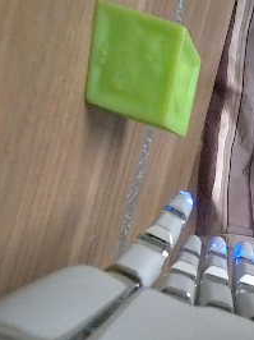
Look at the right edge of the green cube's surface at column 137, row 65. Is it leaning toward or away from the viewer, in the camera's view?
toward the viewer
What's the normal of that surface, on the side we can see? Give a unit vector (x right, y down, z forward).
x=-0.38, y=0.07, z=-0.92
